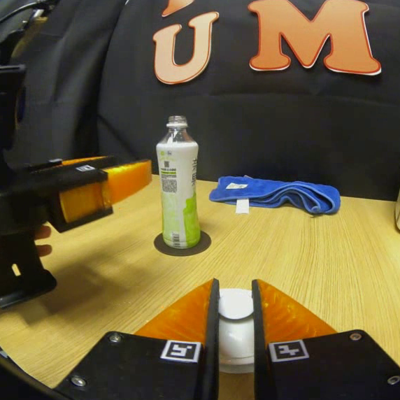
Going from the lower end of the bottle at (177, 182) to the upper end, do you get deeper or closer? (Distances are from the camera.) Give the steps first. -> Ends: upper (177, 115); lower (182, 249)
Axis, lower to upper (right, down, forward): [-0.01, -0.94, -0.35]
Result: closer
